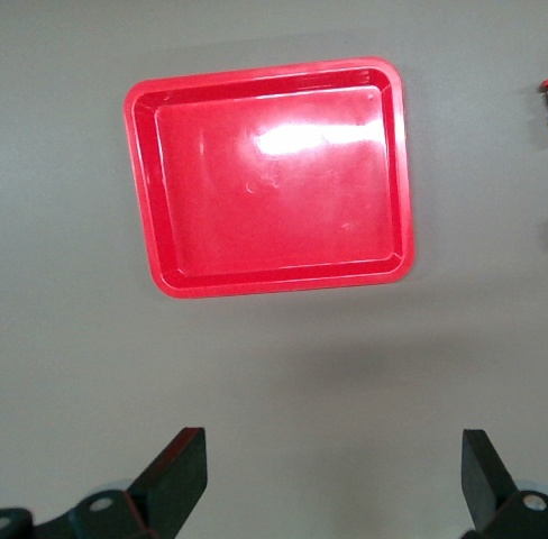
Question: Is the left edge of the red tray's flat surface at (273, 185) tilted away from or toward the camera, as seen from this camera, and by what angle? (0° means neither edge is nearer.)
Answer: Away by 13°

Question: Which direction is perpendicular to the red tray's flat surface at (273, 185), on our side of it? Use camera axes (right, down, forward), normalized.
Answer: (-0.23, 0.16, -0.96)

